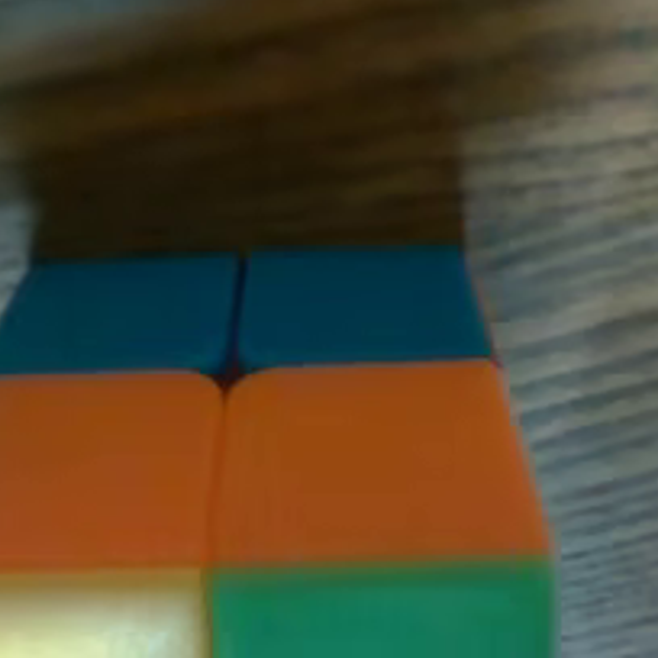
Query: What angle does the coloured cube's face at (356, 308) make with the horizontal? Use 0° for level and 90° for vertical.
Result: 83°.
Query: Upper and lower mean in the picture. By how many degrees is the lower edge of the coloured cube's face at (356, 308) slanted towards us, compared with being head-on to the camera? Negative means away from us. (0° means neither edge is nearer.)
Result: 68
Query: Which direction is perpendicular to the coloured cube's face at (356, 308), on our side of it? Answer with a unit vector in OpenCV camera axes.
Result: (-0.02, -0.92, -0.39)
